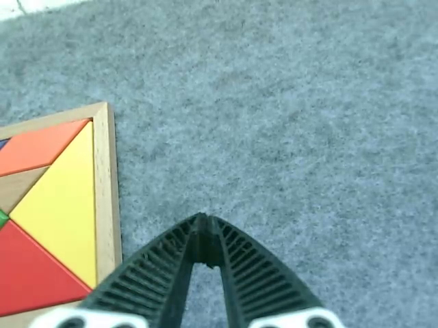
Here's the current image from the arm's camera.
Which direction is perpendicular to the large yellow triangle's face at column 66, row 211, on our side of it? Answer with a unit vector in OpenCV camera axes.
(-0.15, -0.37, -0.92)
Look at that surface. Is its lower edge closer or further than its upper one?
Closer
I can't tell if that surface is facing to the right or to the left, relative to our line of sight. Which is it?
Left
